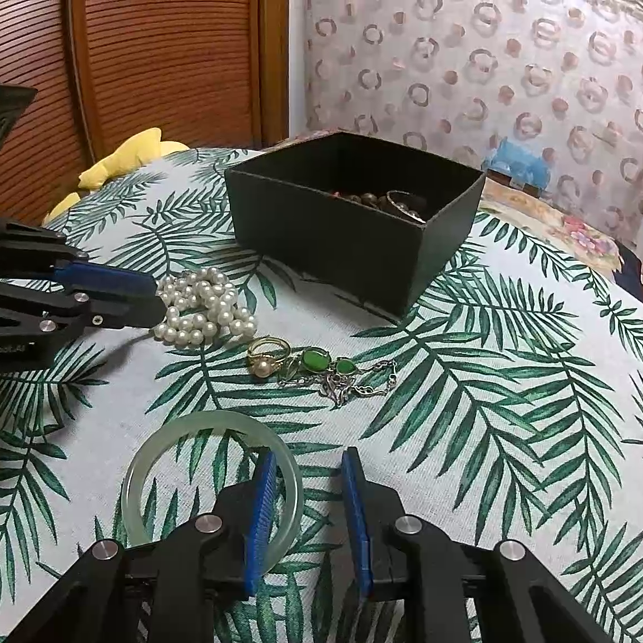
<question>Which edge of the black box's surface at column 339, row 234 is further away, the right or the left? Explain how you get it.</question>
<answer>Normal (right, down, forward): (-0.59, 0.58, -0.56)
Result: Left</answer>
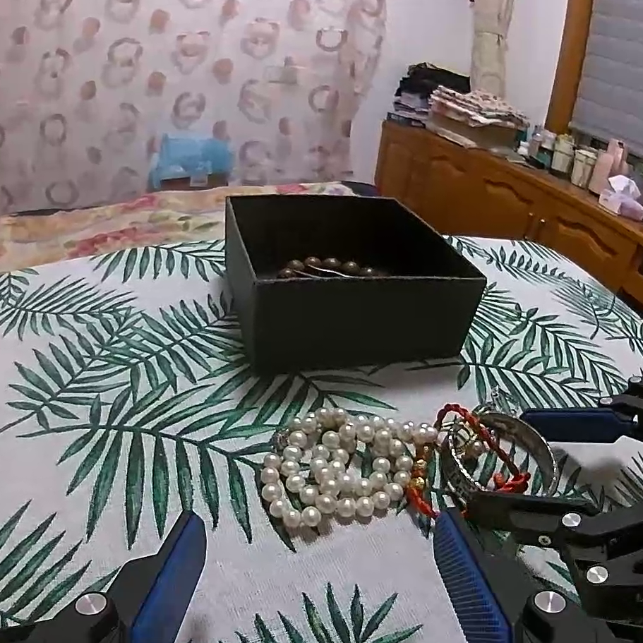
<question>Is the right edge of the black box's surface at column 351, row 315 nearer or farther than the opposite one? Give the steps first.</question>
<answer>Normal (right, down, forward): (0.27, 0.58, -0.77)
Result: Farther</answer>
